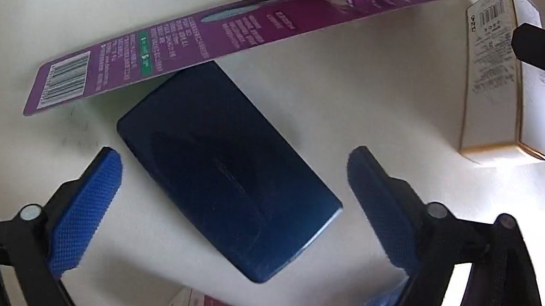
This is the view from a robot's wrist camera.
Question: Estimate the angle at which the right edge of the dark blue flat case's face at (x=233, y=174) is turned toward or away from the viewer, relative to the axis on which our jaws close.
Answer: 2° away.

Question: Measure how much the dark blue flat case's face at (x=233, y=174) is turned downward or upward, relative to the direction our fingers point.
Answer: 31° up.

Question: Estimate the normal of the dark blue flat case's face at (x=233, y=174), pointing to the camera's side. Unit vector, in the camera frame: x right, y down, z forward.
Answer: [0.18, -0.01, -0.98]

